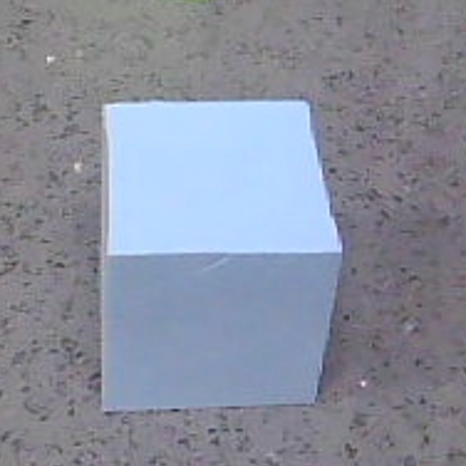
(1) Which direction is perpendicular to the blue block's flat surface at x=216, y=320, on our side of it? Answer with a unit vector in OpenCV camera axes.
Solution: (0.10, 0.72, -0.68)
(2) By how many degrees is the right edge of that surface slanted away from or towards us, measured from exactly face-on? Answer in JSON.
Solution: {"direction": "away", "degrees": 8}
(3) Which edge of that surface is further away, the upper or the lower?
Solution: Lower
